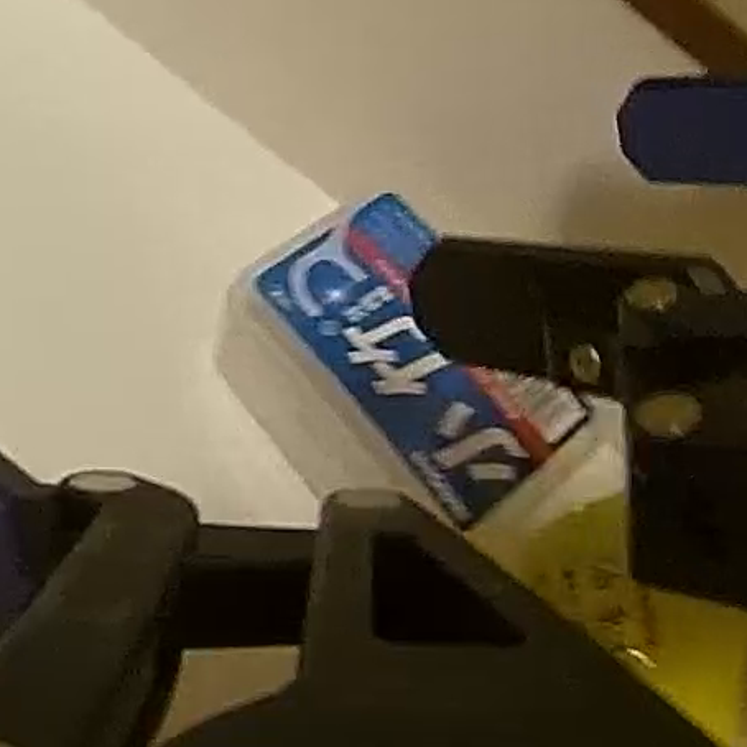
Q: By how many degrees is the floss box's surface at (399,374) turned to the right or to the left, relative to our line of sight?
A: Right by 20°.
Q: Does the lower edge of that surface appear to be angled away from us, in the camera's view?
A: No.
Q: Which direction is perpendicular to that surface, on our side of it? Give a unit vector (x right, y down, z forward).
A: x=0.27, y=-0.51, z=-0.82
